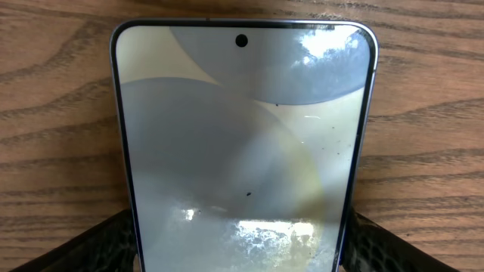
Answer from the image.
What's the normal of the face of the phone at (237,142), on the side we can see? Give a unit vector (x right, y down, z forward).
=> (-0.02, 0.31, -0.95)
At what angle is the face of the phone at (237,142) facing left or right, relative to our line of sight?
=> Left by 2 degrees.
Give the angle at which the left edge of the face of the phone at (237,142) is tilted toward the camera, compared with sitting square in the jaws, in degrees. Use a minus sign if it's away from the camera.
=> -1
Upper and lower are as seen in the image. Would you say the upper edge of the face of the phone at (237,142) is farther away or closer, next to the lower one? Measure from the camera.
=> Closer.
